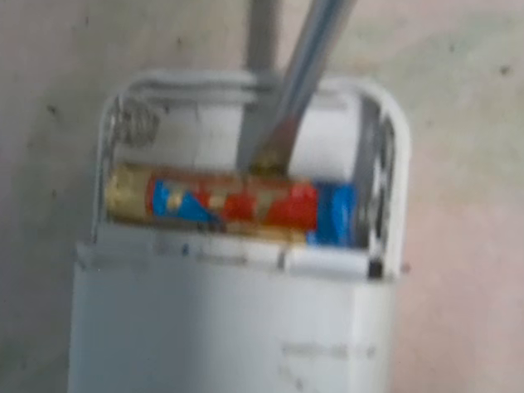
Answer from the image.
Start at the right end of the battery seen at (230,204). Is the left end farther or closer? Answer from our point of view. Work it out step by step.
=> Ends: left (105,189); right (356,220)
Axis, right to left (right, down, forward): (-0.97, -0.11, 0.23)
Result: farther
